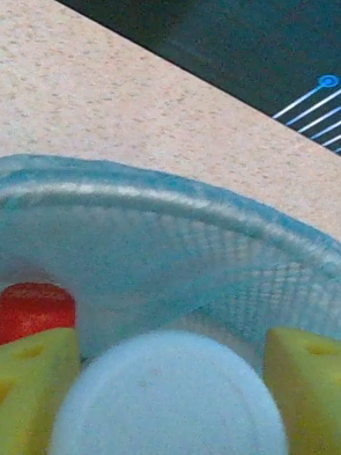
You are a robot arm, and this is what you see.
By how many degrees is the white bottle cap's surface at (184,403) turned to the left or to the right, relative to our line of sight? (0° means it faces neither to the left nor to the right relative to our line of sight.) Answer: right by 9 degrees
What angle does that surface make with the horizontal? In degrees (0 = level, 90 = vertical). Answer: 29 degrees
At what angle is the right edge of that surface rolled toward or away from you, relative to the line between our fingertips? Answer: away by 7 degrees
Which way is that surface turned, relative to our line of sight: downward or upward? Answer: up
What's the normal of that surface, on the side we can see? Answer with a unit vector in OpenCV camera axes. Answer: x=0.12, y=-0.57, z=-0.81
